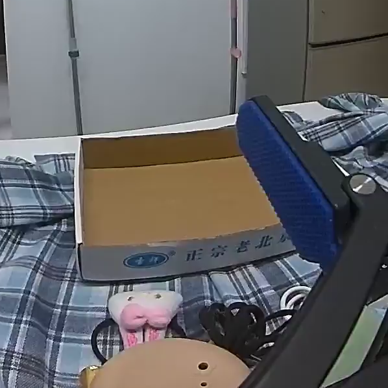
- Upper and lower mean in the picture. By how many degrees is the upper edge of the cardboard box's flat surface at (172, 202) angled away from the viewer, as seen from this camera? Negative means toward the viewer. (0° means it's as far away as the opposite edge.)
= 55
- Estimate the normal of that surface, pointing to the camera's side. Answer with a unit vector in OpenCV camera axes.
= x=0.09, y=-0.83, z=-0.56
